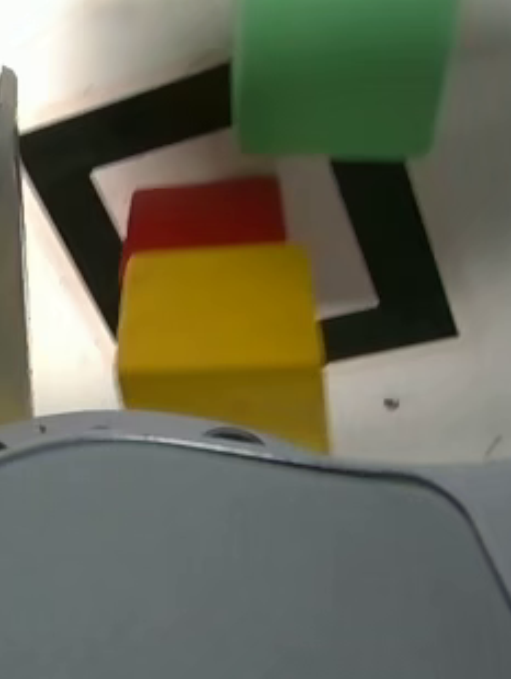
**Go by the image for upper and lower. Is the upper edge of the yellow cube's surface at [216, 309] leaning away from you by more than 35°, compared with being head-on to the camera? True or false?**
True

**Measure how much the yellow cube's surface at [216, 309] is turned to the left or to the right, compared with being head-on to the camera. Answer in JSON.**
{"direction": "left", "degrees": 6}

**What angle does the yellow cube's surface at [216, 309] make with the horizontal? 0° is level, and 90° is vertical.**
90°

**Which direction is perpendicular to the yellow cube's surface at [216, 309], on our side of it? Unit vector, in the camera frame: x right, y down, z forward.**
[-0.04, -0.74, -0.68]

